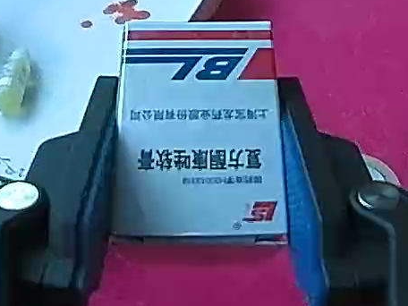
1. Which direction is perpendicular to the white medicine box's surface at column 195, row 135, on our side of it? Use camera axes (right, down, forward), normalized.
(-0.03, -0.30, -0.95)
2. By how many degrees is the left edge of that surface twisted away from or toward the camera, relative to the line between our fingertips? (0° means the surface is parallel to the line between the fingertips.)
2 deg away
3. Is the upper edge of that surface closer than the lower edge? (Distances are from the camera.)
no
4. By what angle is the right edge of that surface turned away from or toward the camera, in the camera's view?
2 deg toward
